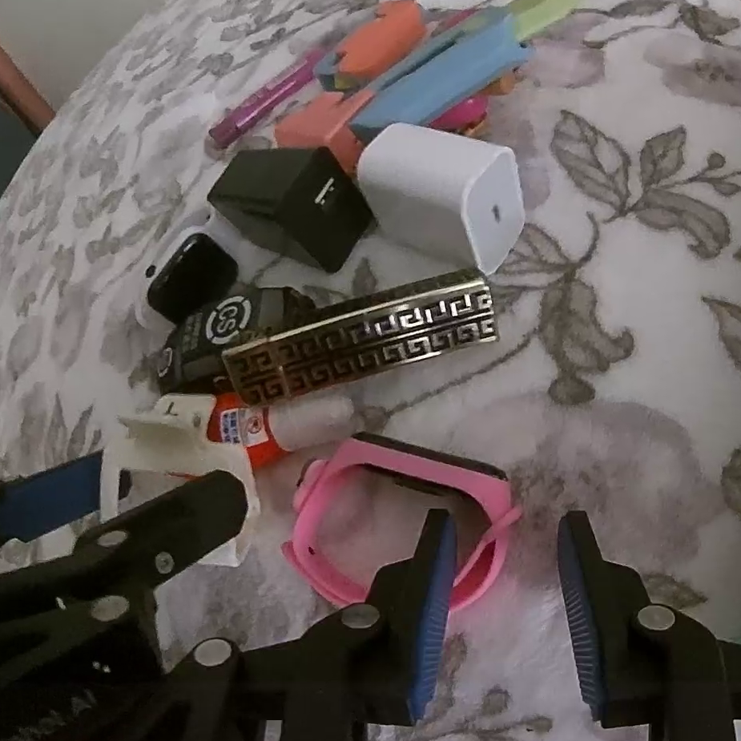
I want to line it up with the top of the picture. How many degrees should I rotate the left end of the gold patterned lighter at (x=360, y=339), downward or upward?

Turn it 19° up.

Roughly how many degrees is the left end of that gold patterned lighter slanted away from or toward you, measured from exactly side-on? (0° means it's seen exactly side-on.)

7° away.

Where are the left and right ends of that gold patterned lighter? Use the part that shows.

(x=230, y=386) and (x=492, y=296)

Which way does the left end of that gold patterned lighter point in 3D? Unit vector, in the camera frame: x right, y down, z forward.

(-0.94, 0.32, 0.11)

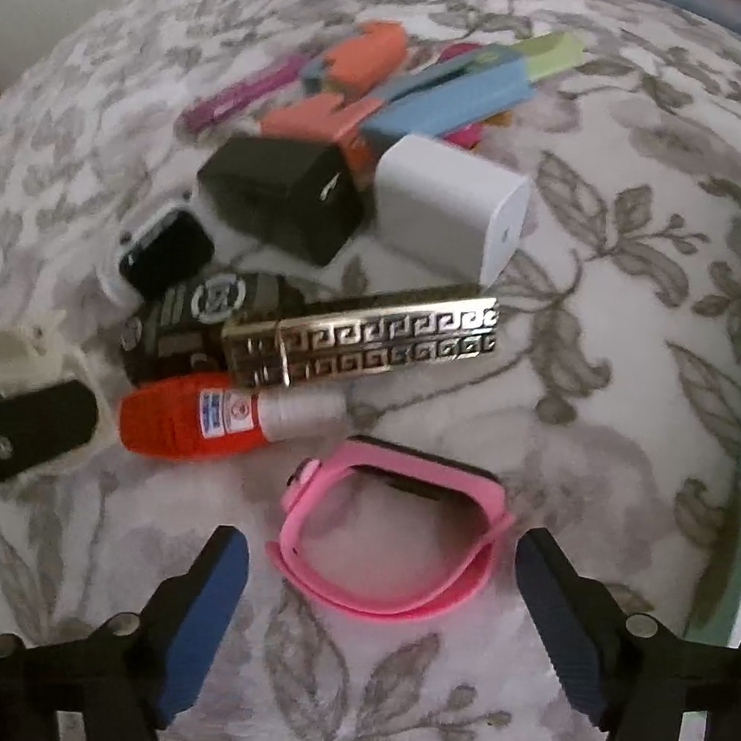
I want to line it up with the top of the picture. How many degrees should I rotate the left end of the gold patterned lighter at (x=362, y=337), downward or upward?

Turn it 10° up.

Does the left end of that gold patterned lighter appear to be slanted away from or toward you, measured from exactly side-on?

Toward.

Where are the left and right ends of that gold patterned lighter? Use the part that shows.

(x=226, y=364) and (x=498, y=315)

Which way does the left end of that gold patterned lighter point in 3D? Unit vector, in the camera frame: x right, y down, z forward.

(-0.97, 0.18, -0.14)

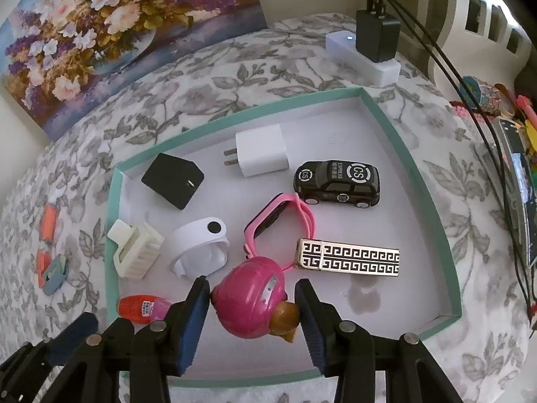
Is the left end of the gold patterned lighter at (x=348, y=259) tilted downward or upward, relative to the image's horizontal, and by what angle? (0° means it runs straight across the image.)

6° up.

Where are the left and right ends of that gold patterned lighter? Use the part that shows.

(x=295, y=252) and (x=400, y=264)

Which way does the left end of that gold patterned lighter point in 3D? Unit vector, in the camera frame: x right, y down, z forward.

(-0.99, -0.13, 0.01)

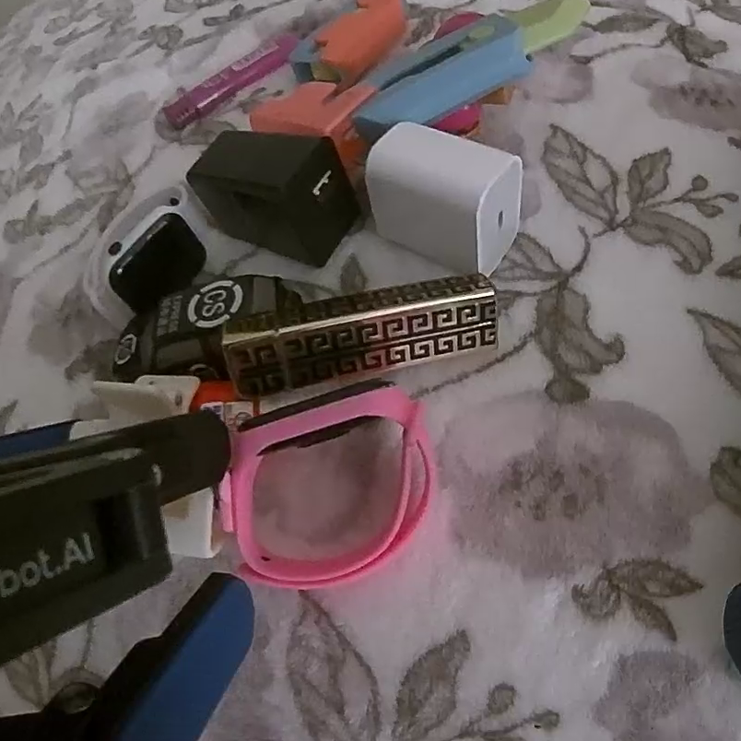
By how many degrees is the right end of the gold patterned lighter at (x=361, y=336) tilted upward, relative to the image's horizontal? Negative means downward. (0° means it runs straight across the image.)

13

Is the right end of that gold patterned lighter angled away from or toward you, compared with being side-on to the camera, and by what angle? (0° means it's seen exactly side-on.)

6° away.

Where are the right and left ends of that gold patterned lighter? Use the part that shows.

(x=497, y=308) and (x=226, y=368)

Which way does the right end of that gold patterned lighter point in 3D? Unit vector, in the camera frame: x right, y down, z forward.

(0.97, -0.22, 0.10)

